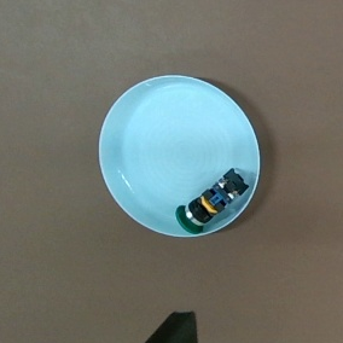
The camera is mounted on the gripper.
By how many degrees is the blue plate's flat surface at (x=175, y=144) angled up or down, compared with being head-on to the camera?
down by 12 deg

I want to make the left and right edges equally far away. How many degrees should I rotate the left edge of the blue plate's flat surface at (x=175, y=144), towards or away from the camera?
turn it towards the camera by 27 deg

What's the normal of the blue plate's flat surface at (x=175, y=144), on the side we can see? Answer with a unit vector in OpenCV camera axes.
(-0.45, 0.24, -0.86)

